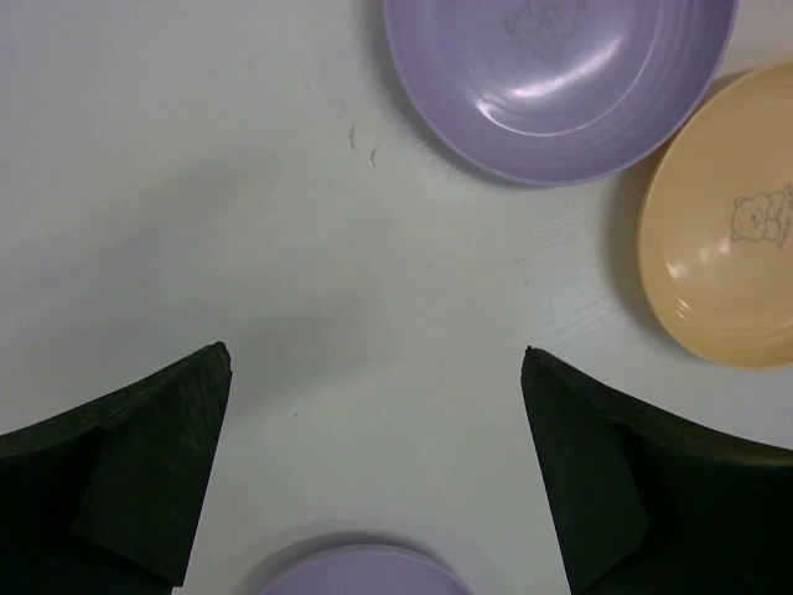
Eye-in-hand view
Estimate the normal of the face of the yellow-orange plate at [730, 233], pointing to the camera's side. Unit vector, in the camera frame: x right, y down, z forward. x=0.09, y=0.25, z=-0.96
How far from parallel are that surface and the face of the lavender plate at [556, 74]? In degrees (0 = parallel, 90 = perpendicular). 1°.
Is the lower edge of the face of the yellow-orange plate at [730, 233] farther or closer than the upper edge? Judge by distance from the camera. Farther.
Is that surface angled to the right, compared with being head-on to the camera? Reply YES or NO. YES
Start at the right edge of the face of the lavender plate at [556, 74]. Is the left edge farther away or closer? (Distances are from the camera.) Closer.
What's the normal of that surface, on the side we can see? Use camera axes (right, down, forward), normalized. x=0.07, y=0.25, z=-0.97
